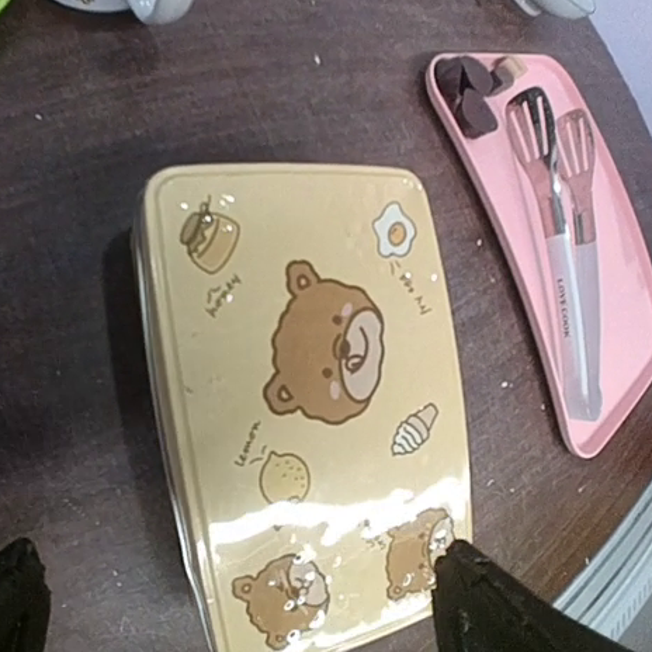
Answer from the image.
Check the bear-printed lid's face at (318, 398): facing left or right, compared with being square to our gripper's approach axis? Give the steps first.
Normal (right, down, forward): x=0.46, y=-0.08, z=-0.89
Fingers: x=-0.16, y=-0.41, z=0.90
Result: Right
